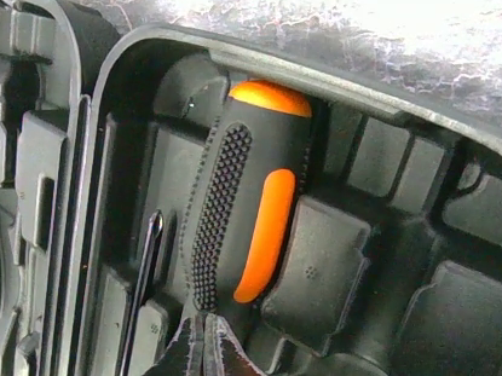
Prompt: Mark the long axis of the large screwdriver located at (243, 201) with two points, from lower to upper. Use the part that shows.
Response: (212, 313) and (275, 83)

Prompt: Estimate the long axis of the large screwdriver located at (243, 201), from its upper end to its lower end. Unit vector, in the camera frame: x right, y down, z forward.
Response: x=-0.26, y=0.95, z=0.17

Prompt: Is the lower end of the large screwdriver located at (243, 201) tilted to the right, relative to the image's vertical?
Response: no

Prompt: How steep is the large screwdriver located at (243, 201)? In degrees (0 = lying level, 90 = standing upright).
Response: 5°

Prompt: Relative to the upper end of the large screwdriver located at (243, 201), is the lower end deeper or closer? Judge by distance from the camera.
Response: deeper

